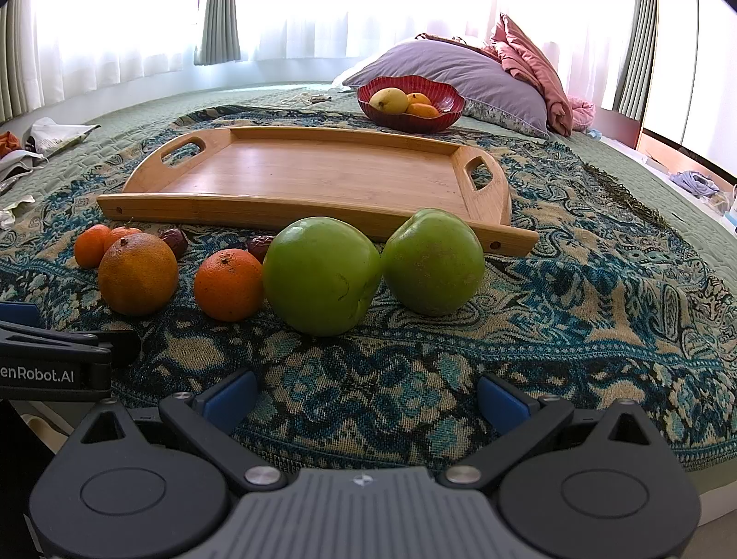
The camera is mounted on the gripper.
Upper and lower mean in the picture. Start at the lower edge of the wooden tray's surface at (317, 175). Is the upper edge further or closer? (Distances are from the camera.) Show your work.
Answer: Normal (right, down, forward): (0.08, -0.80, -0.59)
Result: Further.
